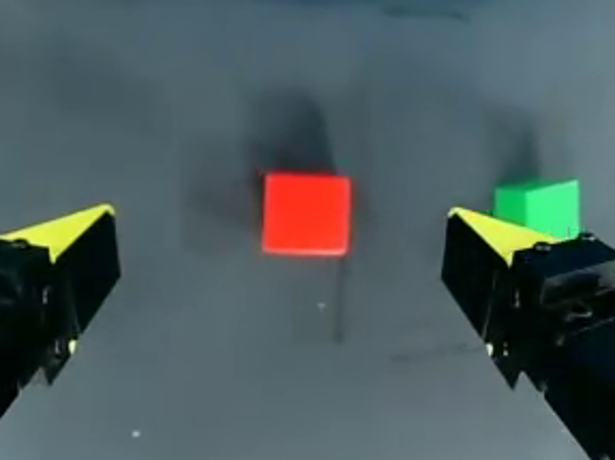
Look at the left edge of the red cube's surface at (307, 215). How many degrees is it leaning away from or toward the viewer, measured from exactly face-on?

toward by 6°

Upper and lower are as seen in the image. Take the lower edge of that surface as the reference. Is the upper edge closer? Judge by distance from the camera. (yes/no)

yes

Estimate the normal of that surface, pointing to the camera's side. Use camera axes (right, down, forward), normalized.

(0.10, 0.17, -0.98)

